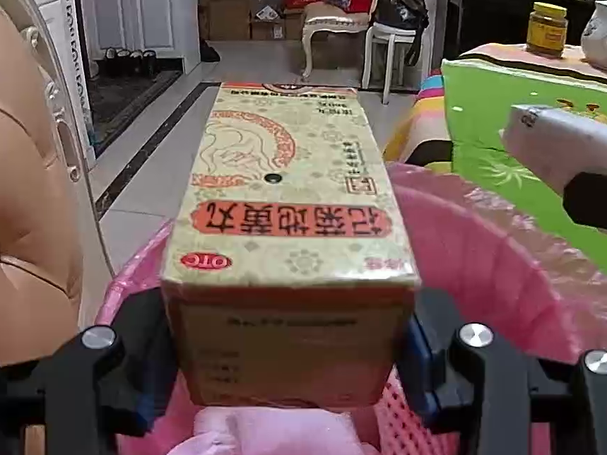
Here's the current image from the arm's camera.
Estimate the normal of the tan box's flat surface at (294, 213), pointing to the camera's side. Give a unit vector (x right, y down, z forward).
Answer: [0.08, -0.76, -0.65]
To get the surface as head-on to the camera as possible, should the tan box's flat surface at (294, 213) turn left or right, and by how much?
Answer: turn it 6° left
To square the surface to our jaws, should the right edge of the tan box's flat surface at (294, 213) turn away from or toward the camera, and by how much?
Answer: turn it 3° toward the camera
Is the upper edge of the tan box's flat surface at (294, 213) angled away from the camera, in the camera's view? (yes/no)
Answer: yes
